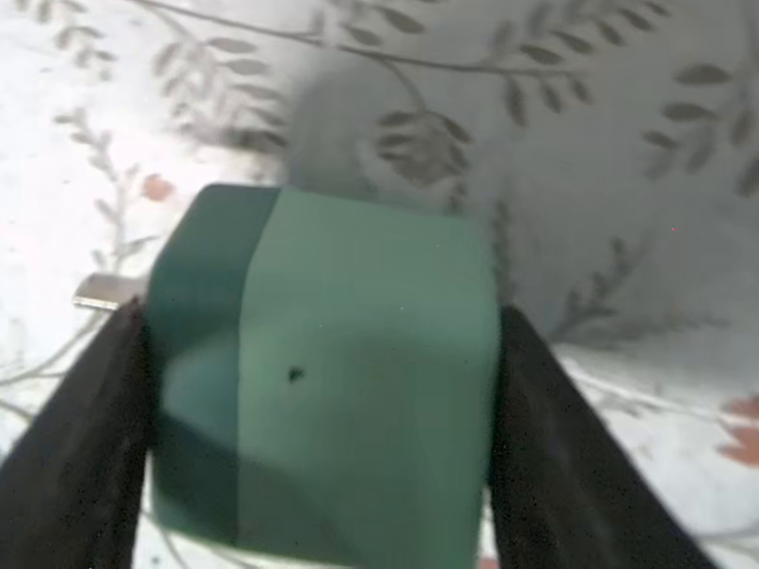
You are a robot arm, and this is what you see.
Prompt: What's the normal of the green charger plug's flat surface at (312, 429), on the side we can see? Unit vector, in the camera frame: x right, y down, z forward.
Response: x=-0.07, y=0.54, z=-0.84

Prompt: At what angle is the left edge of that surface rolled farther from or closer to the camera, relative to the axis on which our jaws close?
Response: 9° farther from the camera

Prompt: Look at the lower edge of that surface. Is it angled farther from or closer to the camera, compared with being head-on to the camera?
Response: farther from the camera

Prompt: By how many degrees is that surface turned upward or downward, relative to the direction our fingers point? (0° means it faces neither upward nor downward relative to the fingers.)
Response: 18° upward

